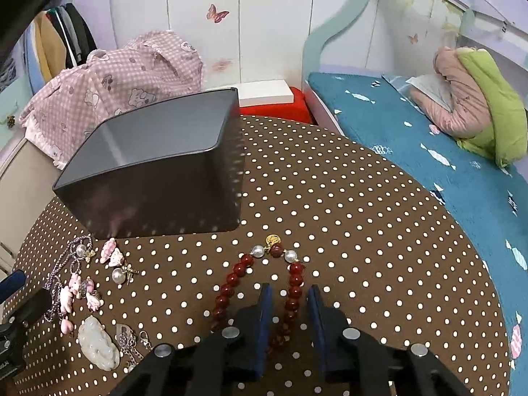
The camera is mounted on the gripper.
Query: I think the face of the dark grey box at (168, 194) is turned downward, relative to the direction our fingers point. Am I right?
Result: Yes
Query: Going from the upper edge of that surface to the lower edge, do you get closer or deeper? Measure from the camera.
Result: Deeper
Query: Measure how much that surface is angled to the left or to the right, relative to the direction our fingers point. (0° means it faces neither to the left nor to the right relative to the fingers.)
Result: To the right by 7 deg
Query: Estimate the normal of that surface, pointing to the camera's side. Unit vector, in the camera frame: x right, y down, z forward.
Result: [0.02, 0.74, -0.68]
